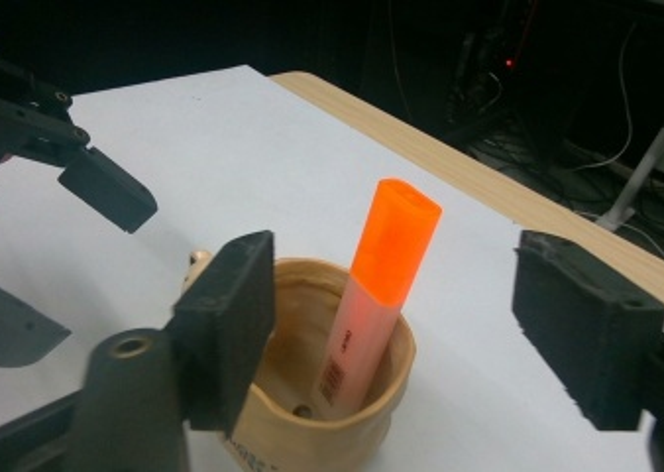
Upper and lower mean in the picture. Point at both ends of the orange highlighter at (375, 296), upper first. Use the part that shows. (414, 184) and (333, 415)
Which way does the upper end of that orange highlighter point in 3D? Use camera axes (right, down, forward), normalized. (0.22, -0.84, -0.50)
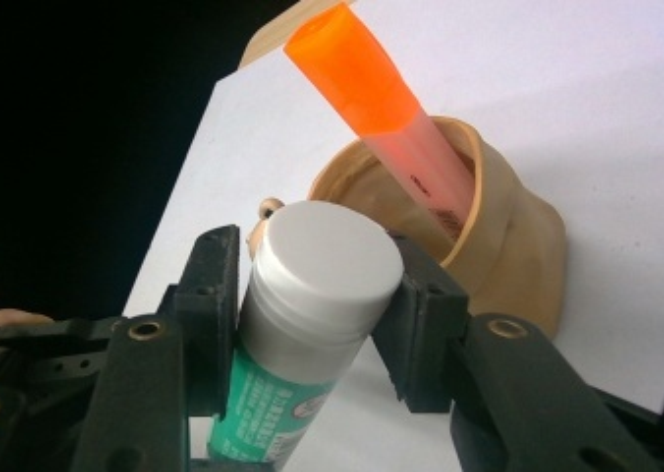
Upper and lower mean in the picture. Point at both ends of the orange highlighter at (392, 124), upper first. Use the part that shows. (310, 19) and (472, 228)
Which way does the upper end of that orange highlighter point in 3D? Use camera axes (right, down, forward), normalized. (-0.59, -0.57, -0.57)
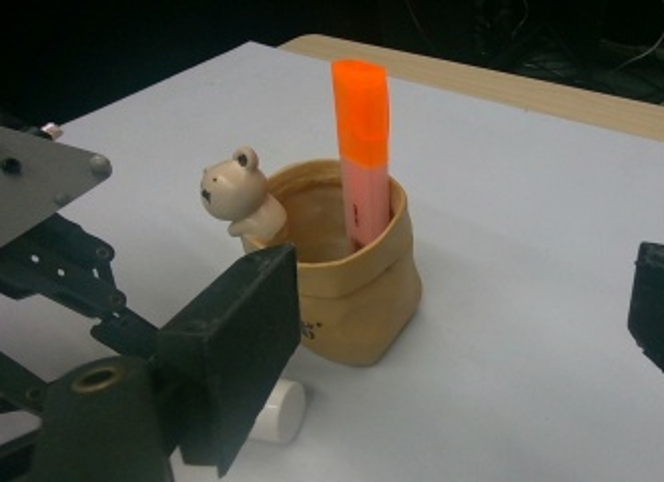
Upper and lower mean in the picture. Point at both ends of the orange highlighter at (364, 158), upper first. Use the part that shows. (363, 61) and (365, 249)
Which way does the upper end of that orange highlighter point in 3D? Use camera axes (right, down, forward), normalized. (-0.05, -0.81, -0.58)
